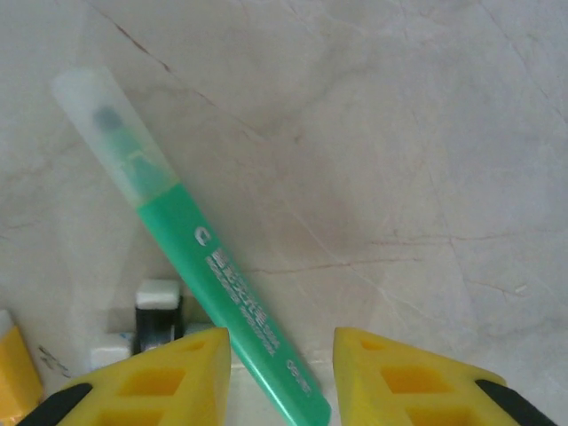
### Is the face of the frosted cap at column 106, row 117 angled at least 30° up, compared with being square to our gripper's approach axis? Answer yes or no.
no

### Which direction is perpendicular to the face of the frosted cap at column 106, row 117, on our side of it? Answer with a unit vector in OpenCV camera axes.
x=0.15, y=0.20, z=-0.97

